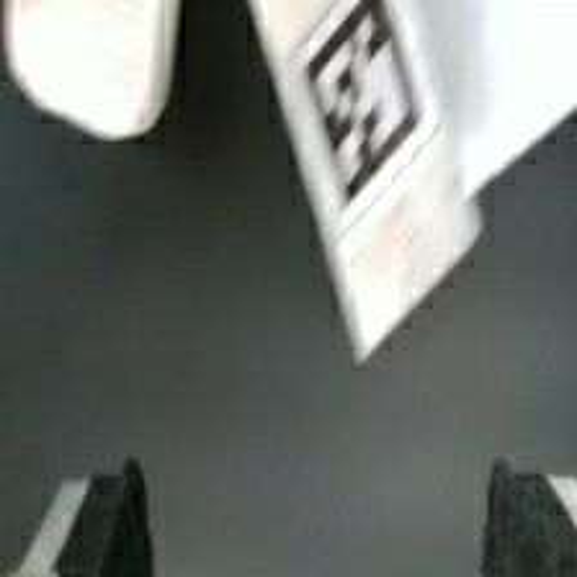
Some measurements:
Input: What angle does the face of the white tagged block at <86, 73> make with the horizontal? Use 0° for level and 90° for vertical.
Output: 3 degrees
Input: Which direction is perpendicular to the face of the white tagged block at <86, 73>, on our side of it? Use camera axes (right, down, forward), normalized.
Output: x=-0.03, y=0.25, z=-0.97
